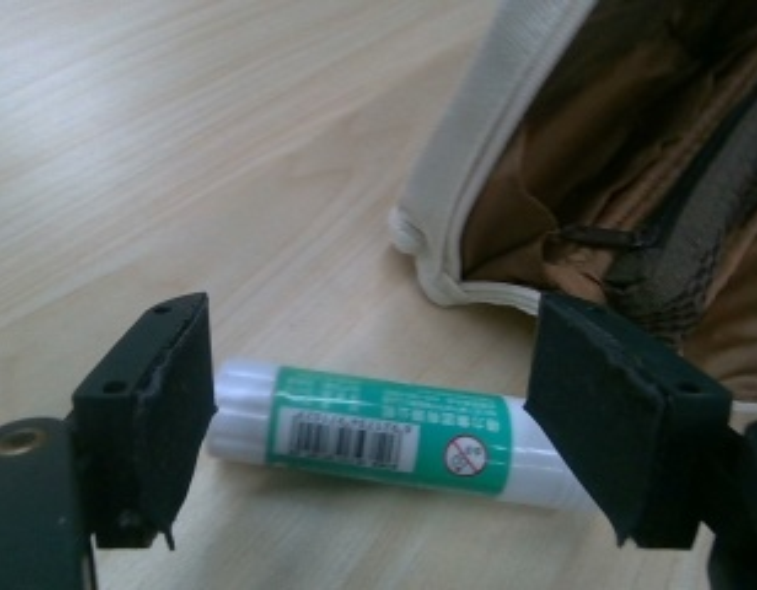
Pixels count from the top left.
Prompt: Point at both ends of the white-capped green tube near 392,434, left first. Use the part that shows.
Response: 211,402 and 595,470

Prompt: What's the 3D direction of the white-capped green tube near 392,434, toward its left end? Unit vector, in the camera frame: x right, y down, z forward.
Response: (-0.98, -0.17, -0.09)

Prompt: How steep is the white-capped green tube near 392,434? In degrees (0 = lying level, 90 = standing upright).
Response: 0 degrees

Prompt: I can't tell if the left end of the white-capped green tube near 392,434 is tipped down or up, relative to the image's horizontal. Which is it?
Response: Up

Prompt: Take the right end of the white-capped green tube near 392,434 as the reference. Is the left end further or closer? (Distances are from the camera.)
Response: Closer

